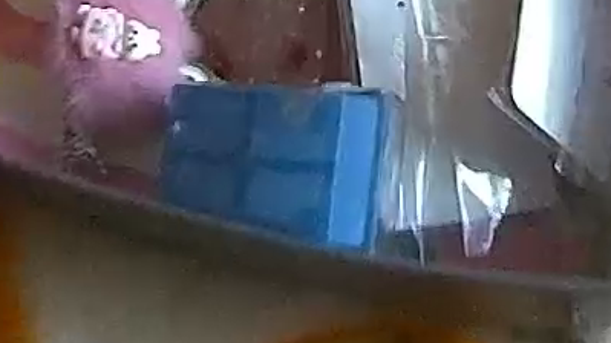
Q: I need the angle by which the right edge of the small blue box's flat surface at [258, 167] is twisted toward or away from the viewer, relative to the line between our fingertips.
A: 28° toward the viewer.
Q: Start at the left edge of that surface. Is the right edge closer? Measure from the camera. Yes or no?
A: Yes.
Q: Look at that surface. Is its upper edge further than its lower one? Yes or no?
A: Yes.
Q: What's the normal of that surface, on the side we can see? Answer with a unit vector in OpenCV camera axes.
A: [-0.45, -0.12, -0.88]
